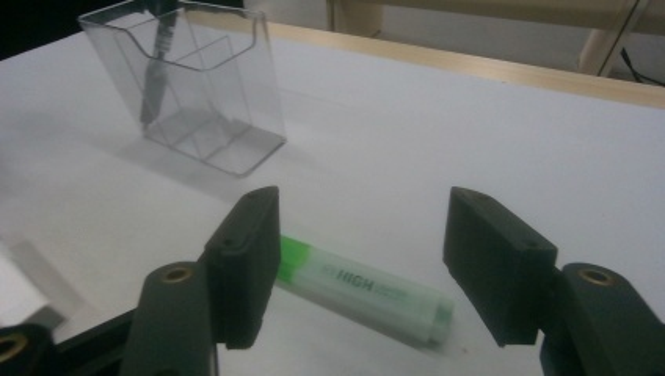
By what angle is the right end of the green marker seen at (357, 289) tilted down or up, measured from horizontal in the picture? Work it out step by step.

Ends: right (448, 327); left (274, 255)
Result: 23 deg down

